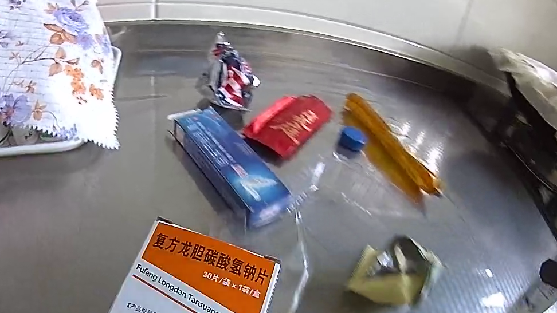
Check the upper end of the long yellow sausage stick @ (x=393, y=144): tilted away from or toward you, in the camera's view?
away from me

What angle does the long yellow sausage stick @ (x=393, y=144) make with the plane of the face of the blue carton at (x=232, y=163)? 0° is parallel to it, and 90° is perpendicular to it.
2 deg

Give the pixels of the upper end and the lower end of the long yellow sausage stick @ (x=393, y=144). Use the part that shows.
(x=346, y=97) and (x=435, y=196)

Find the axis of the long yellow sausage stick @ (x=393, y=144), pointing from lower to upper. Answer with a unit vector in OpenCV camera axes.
(-0.40, -0.62, 0.68)

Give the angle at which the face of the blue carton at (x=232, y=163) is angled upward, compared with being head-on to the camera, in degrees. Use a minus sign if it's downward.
48

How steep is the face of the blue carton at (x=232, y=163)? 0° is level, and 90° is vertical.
5 deg

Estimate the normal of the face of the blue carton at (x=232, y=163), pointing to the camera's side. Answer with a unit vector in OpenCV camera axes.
(0.16, -0.75, -0.64)

